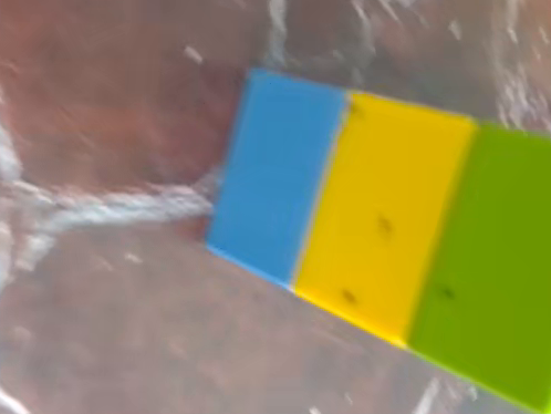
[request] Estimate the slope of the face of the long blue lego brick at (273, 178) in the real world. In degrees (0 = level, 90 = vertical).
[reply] 90°
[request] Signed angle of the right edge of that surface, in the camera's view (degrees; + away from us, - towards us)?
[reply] -34
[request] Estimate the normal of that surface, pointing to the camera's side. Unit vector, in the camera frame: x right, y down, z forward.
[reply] (-0.56, -0.02, -0.83)
